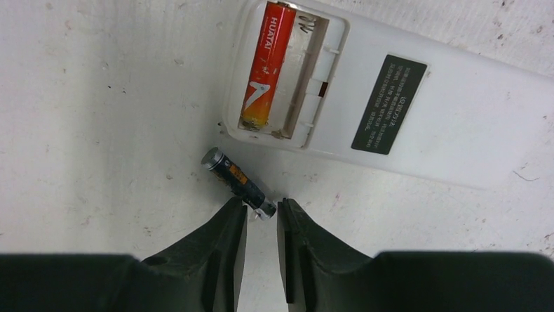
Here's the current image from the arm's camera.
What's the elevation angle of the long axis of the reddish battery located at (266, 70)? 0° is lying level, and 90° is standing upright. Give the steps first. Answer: Ends: lower (250, 129); upper (284, 4)
Axis, upper to lower (right, down, forward): [-0.28, 0.88, 0.39]
Up: [0.13, 0.43, -0.89]
Result: 0 degrees
